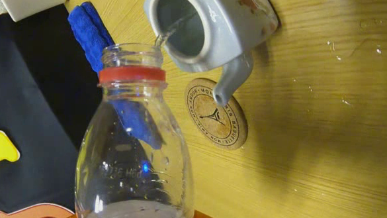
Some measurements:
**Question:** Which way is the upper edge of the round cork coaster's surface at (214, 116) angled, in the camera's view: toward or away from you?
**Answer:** toward

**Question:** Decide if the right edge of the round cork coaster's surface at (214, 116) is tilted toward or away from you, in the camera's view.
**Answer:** toward

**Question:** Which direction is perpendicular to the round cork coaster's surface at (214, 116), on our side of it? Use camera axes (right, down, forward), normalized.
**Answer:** (-0.74, 0.44, -0.50)

